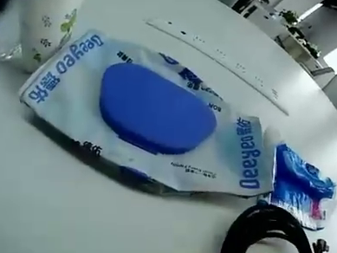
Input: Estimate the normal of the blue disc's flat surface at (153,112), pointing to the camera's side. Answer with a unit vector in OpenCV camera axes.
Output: [0.39, -0.54, -0.74]
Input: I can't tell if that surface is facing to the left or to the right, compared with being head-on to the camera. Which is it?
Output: Right
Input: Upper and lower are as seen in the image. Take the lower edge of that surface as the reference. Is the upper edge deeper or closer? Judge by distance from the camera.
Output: Deeper
